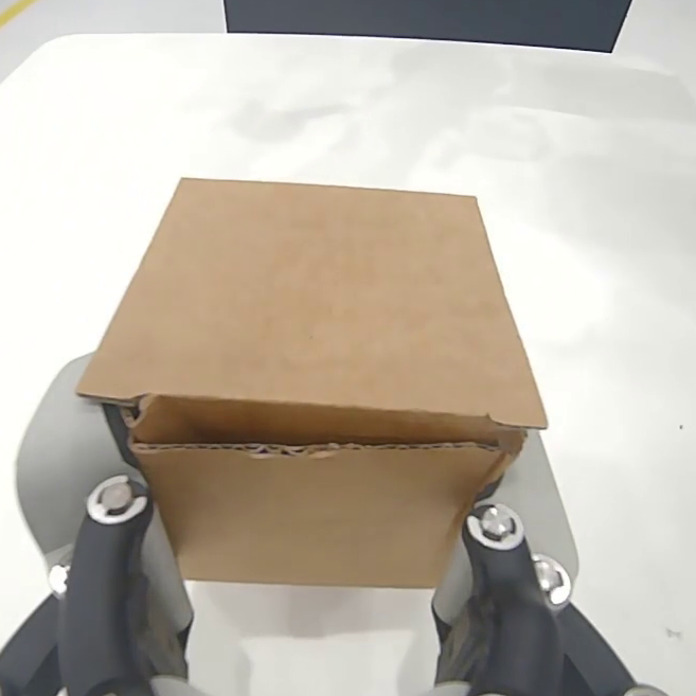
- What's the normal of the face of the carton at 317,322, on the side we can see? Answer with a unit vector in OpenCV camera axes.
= [0.08, -0.71, -0.70]
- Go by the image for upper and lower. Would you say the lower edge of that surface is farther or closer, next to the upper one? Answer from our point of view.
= closer
